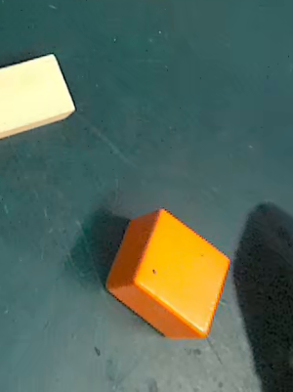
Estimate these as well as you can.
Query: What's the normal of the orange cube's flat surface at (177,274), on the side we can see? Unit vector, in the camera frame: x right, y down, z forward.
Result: (0.42, -0.15, -0.90)
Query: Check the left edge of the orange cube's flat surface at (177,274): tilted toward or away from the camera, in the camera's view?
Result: toward the camera
